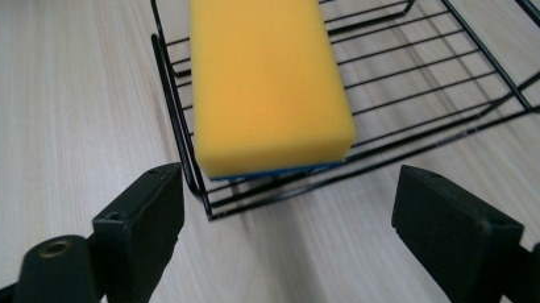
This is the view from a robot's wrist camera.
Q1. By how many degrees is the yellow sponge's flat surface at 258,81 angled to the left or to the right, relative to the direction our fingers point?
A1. 2 deg to the left

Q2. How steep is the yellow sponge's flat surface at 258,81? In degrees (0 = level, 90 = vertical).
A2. 0 deg

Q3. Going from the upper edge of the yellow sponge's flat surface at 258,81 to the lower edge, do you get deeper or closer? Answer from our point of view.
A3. closer

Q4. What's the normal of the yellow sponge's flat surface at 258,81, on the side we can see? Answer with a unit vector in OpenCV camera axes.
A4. [0.01, -0.40, -0.92]

